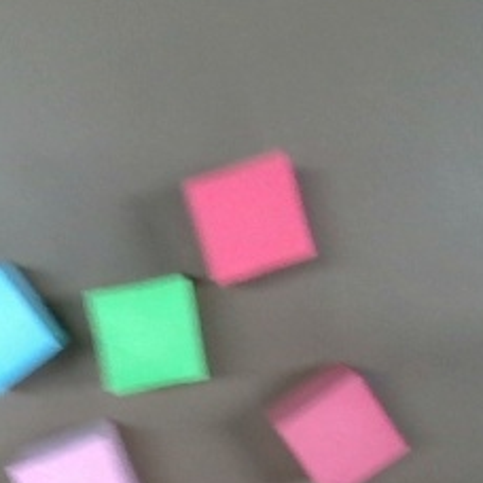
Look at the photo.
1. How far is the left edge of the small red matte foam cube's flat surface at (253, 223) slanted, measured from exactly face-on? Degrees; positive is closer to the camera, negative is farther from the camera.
7
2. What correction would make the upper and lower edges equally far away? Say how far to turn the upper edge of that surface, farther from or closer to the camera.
0 degrees
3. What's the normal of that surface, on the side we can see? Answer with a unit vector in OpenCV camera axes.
(0.11, 0.02, -0.99)
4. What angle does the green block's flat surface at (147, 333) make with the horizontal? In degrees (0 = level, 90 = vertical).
1 degree
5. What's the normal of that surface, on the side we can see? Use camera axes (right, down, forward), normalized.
(0.08, -0.03, -1.00)
